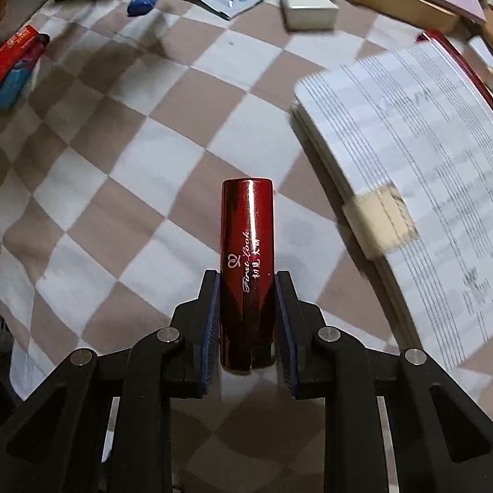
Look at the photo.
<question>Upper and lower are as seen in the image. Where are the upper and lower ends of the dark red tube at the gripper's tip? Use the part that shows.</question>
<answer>[247, 178] and [248, 371]</answer>
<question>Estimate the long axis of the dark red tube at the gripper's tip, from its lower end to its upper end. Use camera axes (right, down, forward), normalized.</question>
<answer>(-0.01, -1.00, 0.02)</answer>
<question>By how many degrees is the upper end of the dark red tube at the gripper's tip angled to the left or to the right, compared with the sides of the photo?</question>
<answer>0 degrees</answer>
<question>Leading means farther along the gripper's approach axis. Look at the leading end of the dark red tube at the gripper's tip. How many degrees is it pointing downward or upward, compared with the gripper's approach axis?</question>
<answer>up by 66 degrees</answer>
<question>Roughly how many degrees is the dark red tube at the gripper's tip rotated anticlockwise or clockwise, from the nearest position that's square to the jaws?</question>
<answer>anticlockwise by 1 degree</answer>
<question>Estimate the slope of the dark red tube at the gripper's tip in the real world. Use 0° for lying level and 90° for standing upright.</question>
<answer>5 degrees</answer>
